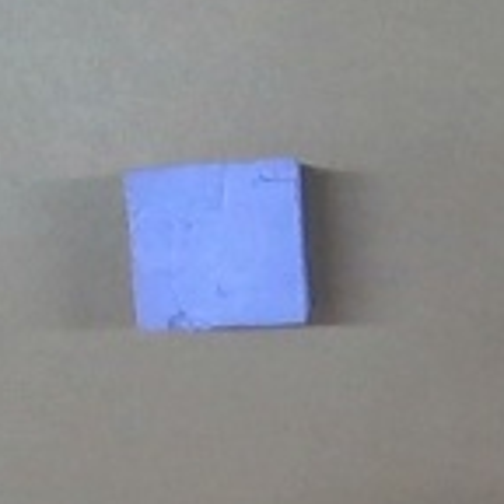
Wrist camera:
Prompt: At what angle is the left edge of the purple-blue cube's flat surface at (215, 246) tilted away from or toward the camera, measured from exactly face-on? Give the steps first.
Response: Normal (right, down, forward): (-0.03, 0.04, -1.00)
Result: 3 degrees away from the camera.

